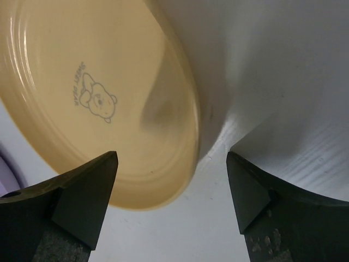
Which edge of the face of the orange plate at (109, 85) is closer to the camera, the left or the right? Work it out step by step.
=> Normal (right, down, forward): (-0.45, 0.45, -0.77)
Result: Right.
